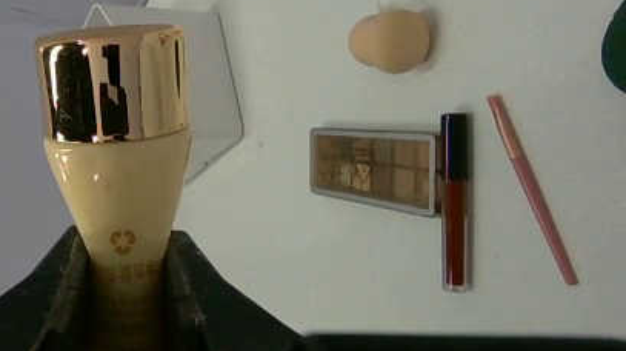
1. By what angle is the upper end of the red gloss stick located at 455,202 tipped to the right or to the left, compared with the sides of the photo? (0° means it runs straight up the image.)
0°
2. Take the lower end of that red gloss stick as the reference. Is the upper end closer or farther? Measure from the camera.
Closer
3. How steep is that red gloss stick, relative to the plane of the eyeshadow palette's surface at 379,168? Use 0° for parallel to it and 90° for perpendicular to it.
1°
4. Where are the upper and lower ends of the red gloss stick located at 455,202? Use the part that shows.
455,114 and 454,291
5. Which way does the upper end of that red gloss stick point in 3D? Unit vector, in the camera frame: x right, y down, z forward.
x=-0.01, y=-0.99, z=-0.12
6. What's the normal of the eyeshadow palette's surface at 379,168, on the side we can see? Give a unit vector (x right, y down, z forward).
x=-0.82, y=0.09, z=-0.57
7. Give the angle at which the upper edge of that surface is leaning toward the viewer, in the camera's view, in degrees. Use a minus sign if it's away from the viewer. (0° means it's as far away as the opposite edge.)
8
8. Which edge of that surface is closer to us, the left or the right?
Right
